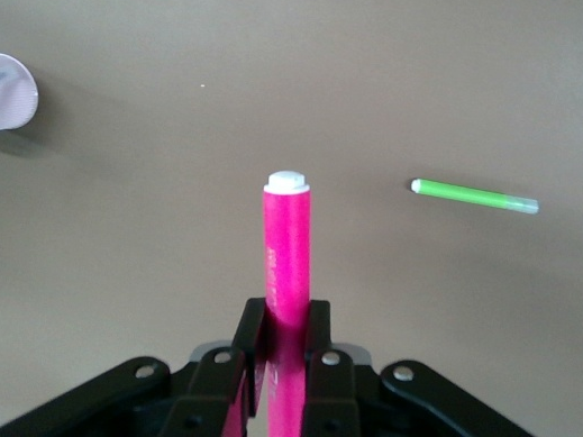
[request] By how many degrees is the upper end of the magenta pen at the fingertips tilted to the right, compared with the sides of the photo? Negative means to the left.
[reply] 1
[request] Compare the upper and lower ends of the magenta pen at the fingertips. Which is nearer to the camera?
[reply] The upper end
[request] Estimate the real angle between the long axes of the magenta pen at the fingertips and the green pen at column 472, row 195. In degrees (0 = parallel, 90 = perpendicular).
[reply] 82 degrees
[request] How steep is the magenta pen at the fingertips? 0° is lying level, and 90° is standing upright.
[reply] 7 degrees
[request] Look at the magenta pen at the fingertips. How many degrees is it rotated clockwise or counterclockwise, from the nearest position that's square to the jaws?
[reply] Clockwise by 2 degrees
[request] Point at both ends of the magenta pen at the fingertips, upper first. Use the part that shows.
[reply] column 290, row 171 and column 284, row 436
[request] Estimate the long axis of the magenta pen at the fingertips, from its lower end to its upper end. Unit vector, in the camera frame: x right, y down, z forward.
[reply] (0.02, -0.98, -0.22)
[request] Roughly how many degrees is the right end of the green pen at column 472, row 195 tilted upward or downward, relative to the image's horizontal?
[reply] Downward by 10 degrees
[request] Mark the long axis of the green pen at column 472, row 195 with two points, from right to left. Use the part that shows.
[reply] column 538, row 207 and column 411, row 184
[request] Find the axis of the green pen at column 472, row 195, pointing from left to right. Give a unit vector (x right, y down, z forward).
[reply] (0.98, 0.18, -0.06)
